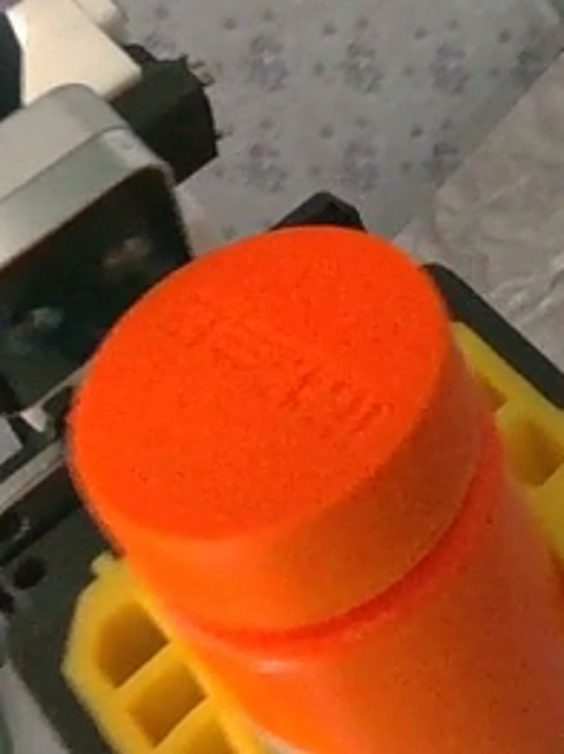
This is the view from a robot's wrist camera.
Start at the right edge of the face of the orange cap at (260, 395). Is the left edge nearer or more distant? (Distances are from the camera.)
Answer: more distant
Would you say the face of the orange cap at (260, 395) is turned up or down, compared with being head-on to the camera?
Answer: up
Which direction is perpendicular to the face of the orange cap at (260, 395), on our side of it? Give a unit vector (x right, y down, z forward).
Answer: (-0.29, -0.56, -0.78)
